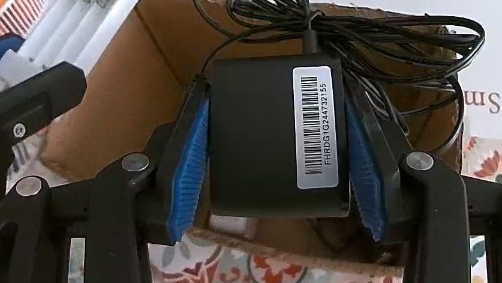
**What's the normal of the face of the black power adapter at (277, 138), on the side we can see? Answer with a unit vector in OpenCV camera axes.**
[-0.13, -0.11, -0.99]

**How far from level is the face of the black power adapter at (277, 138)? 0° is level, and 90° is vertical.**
16°

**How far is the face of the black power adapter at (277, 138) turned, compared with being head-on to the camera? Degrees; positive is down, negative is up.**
-7

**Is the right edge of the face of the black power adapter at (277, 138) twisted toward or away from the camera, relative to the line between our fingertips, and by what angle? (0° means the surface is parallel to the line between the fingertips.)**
4° toward

